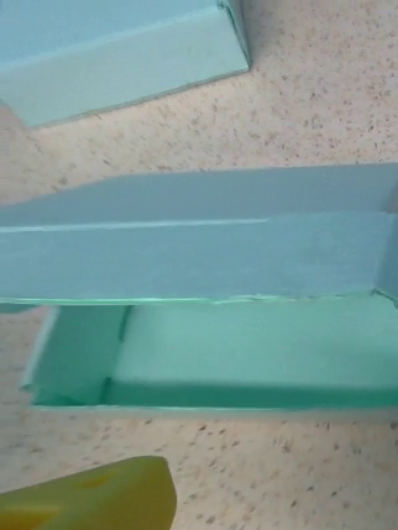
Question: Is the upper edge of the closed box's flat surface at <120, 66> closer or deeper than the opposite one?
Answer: Closer

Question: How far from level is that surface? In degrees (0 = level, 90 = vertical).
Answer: 86°

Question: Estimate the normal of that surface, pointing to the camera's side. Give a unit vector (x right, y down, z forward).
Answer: (0.02, 0.78, -0.63)

